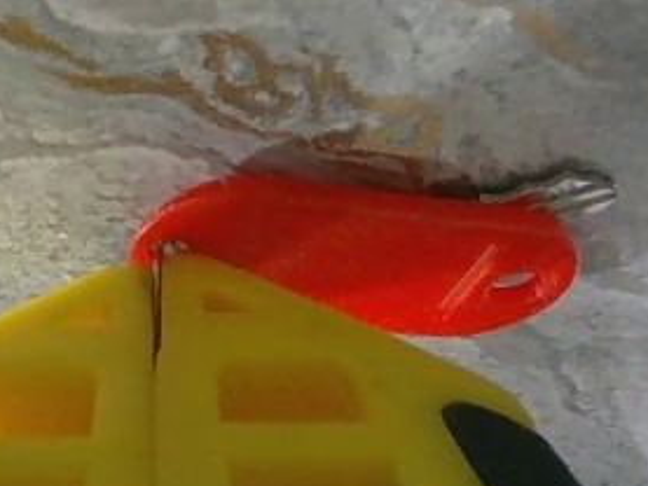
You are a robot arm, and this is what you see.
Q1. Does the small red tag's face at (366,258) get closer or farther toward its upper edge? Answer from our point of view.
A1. Closer

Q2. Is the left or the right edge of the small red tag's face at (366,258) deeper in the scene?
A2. Right

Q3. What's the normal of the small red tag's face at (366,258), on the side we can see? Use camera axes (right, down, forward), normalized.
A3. [0.16, 0.78, -0.61]

